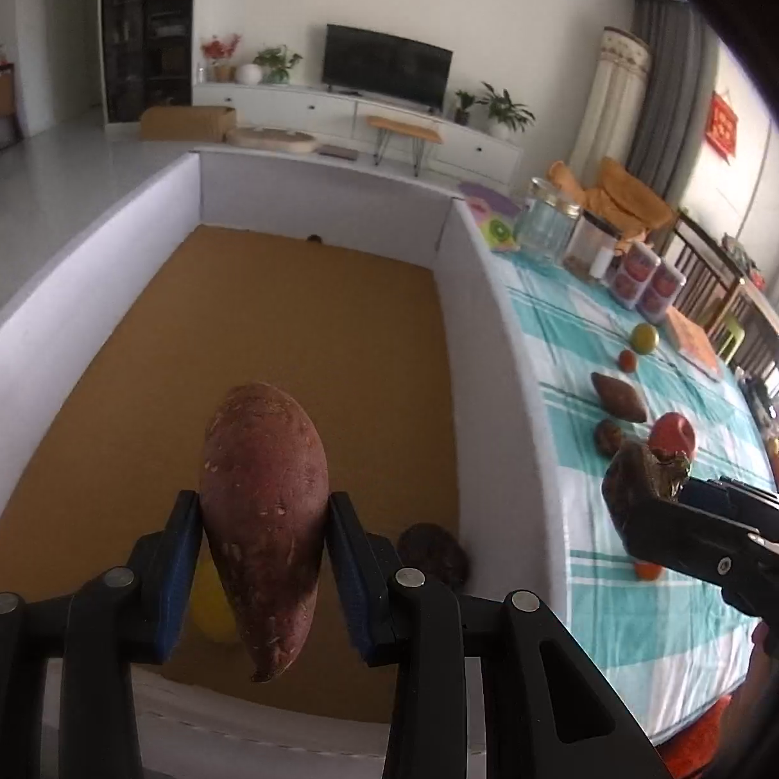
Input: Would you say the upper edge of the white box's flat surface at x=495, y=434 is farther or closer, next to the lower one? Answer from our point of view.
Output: farther
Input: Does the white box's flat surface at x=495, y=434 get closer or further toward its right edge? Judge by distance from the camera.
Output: closer
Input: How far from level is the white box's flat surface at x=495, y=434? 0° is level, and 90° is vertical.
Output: 87 degrees
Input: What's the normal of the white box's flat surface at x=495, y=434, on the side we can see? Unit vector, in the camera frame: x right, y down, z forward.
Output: (-0.97, -0.18, -0.16)
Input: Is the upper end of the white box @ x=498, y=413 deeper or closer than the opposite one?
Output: deeper
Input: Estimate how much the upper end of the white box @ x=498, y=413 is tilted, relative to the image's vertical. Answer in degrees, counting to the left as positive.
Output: 10
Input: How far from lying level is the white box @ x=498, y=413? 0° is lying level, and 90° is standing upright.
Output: 0 degrees
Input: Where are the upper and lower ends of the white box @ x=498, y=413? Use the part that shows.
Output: x=439, y=205 and x=511, y=628
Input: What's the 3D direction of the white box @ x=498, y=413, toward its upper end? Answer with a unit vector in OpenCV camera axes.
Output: (0.02, -0.73, 0.68)
